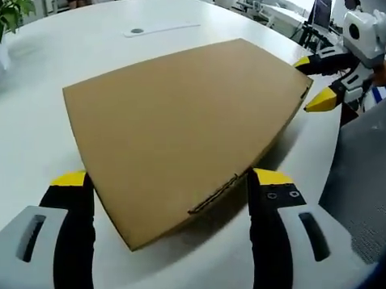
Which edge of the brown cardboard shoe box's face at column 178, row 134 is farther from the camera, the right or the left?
Right.
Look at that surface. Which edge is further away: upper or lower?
Upper.
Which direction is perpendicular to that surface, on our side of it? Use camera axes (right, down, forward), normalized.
(0.19, -0.51, -0.84)
